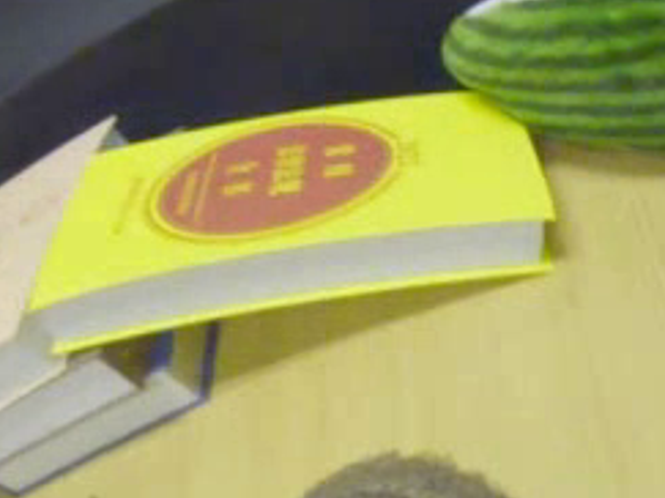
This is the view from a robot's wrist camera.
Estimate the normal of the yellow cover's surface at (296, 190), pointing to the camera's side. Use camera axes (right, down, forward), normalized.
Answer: (-0.15, -0.80, -0.59)
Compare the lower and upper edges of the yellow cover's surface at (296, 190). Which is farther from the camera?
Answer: the upper edge
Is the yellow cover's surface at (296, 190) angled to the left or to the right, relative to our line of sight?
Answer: to the left
